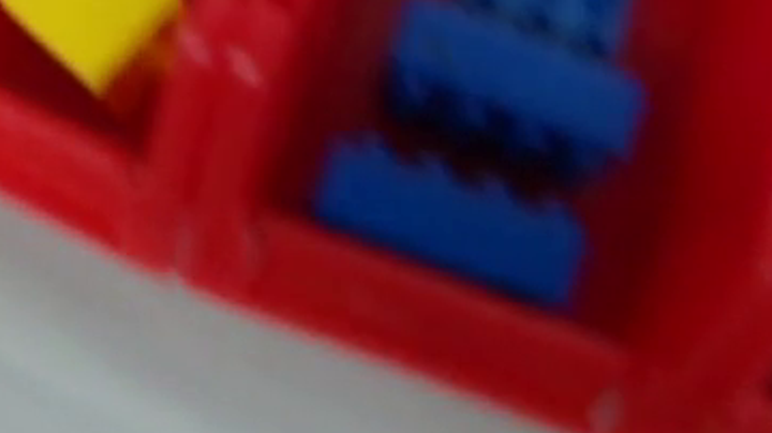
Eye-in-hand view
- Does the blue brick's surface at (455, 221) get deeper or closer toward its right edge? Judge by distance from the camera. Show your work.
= Normal (right, down, forward): [0.14, -0.24, -0.96]
Result: deeper
